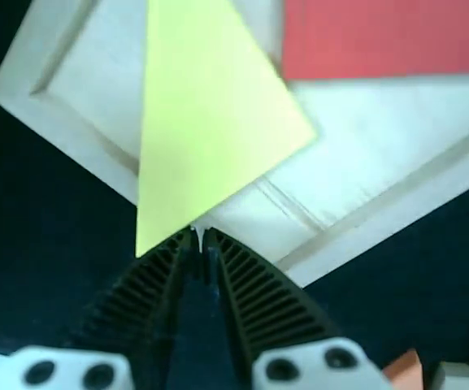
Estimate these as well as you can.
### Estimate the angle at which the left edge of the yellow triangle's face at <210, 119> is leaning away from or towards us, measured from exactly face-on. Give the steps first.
Normal (right, down, forward): [-0.07, 0.53, -0.84]
Result: Away by 8°.

